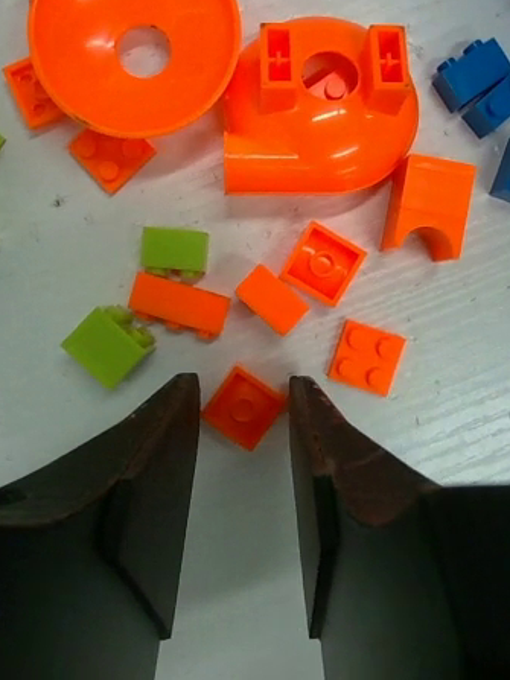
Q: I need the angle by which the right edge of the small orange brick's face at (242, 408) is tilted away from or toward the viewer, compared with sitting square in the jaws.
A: 1 deg away.
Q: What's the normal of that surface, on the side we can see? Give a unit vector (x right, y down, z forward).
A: [-0.02, 0.04, -1.00]
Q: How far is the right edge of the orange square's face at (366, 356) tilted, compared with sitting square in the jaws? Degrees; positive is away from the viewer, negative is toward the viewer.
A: -2
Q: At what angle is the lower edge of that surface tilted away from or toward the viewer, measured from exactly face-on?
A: 7 deg away.
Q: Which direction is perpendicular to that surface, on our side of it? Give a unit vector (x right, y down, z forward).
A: [-0.07, 0.09, -0.99]
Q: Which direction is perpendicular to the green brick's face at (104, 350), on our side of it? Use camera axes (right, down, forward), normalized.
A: [0.00, 0.09, -1.00]
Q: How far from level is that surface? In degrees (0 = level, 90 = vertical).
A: 1 deg.
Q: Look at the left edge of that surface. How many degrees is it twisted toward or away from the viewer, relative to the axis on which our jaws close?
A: 2 deg toward.
